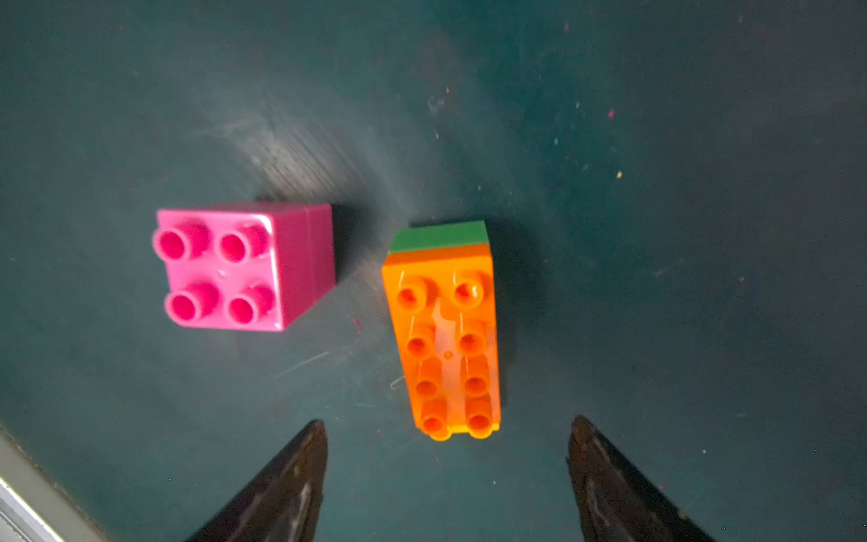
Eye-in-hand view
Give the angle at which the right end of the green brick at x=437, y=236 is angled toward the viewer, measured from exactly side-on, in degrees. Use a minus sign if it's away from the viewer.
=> 3
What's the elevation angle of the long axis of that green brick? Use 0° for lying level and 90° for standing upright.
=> 1°.
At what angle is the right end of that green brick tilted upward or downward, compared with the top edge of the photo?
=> Up by 6°.
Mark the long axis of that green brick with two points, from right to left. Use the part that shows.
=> x=488, y=231 and x=387, y=242
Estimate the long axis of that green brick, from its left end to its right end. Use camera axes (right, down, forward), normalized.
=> (0.99, -0.09, -0.07)
